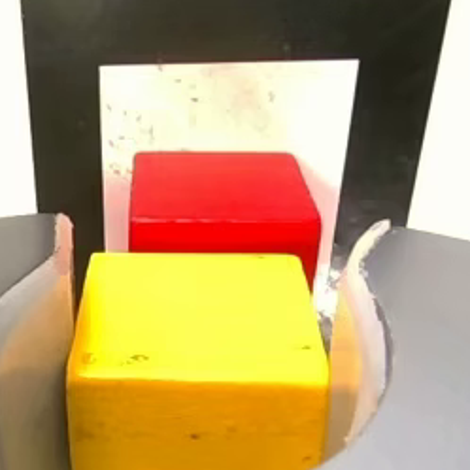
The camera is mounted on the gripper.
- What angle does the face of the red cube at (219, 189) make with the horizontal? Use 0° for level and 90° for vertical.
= 89 degrees
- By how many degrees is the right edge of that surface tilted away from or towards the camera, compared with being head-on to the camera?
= away by 6 degrees
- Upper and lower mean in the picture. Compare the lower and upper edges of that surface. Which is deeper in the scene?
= upper
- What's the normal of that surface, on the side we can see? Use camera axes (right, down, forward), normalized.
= (0.06, -0.90, -0.42)
